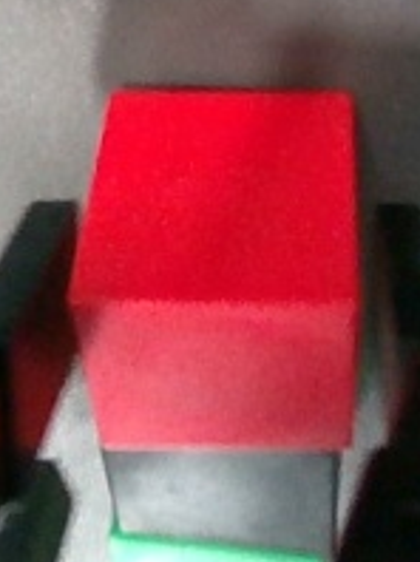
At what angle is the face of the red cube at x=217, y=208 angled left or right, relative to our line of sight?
4 deg left
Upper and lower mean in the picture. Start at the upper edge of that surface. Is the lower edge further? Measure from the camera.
No
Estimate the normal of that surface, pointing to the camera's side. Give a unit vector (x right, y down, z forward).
[-0.06, -0.52, -0.85]
